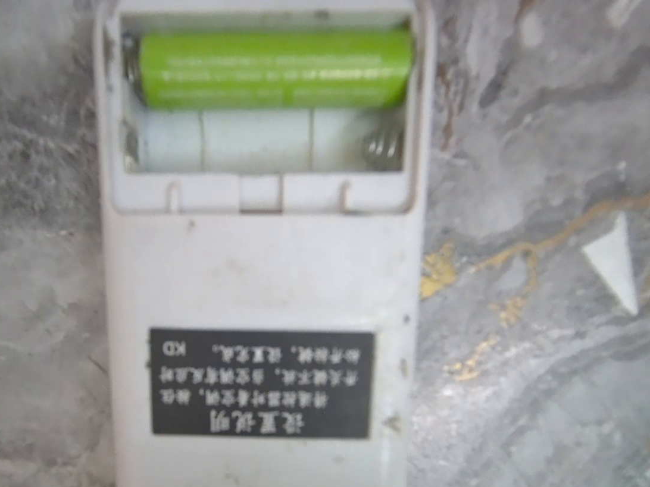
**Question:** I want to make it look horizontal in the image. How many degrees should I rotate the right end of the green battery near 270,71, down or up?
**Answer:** 0 deg

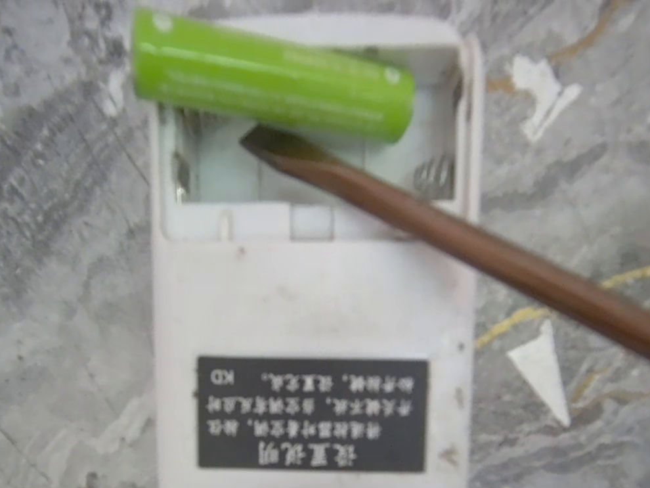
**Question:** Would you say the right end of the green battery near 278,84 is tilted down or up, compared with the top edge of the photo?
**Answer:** Down

